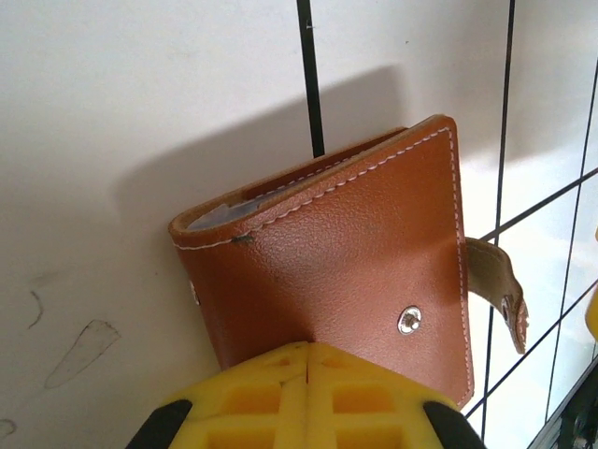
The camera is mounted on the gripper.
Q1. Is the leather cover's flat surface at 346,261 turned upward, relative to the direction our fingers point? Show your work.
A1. Normal (right, down, forward): [0.50, 0.24, -0.83]
Fingers: [0.00, -0.44, 0.90]
Result: Yes.

